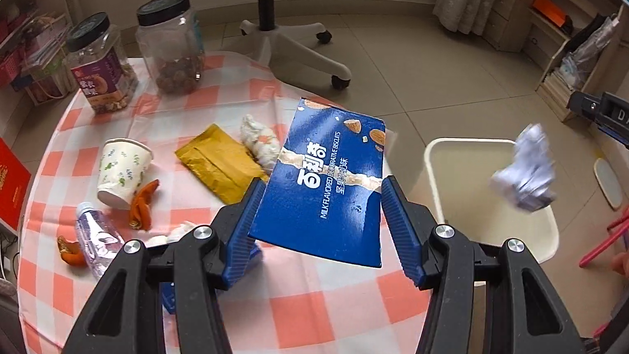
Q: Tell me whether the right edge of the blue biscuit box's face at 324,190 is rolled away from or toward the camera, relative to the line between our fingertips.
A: away
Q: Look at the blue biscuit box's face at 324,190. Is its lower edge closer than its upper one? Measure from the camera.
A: yes
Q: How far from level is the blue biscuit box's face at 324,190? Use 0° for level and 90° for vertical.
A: 12°
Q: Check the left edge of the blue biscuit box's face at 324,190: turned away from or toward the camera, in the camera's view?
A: toward
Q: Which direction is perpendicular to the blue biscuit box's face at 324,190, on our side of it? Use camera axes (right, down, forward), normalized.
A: x=0.23, y=-0.53, z=-0.82
